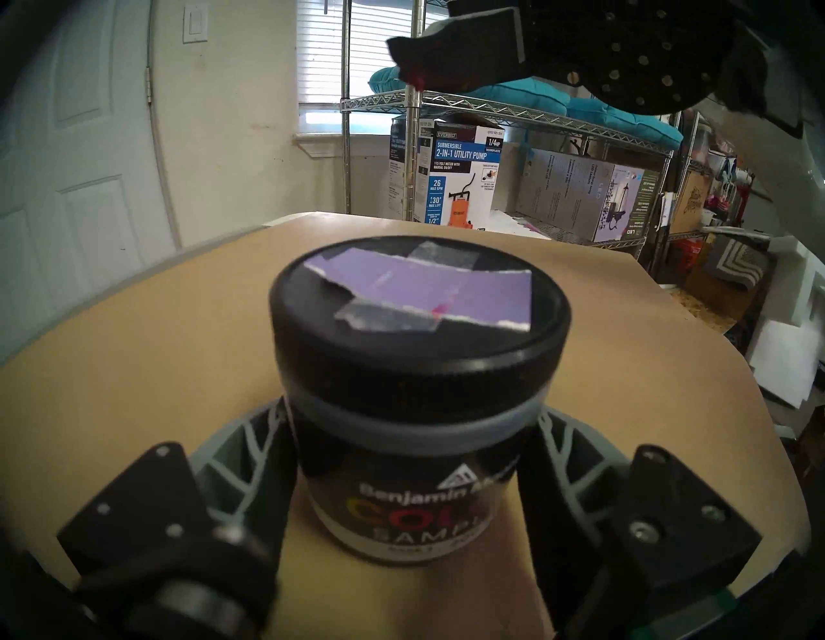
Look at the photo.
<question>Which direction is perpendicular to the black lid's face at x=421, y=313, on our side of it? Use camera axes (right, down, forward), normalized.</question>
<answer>x=0.06, y=-0.83, z=-0.56</answer>
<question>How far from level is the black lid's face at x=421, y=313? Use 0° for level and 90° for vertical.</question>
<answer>2 degrees</answer>
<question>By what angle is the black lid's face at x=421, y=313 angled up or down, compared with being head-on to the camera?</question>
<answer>57 degrees up</answer>
